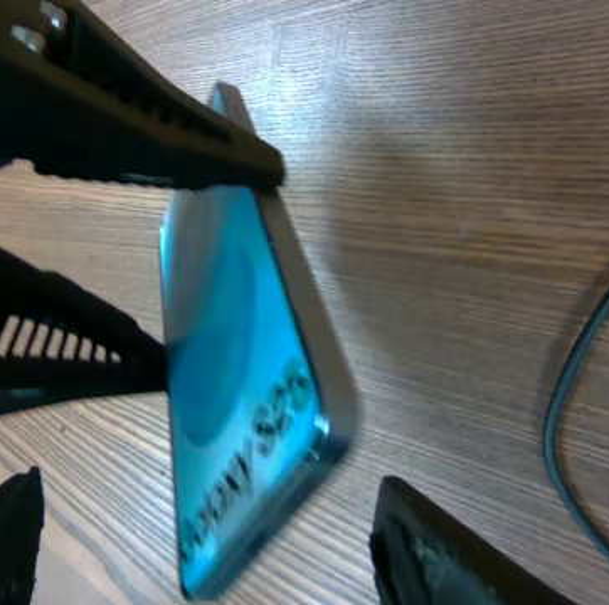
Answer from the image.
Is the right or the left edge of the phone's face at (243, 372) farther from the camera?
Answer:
the left edge
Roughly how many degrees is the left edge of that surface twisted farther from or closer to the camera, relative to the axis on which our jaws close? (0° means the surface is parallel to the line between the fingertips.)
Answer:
farther from the camera by 68°
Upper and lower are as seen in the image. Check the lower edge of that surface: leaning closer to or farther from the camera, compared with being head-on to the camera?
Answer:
closer to the camera
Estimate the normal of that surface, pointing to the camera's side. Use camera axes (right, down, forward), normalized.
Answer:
[-0.86, -0.21, -0.46]
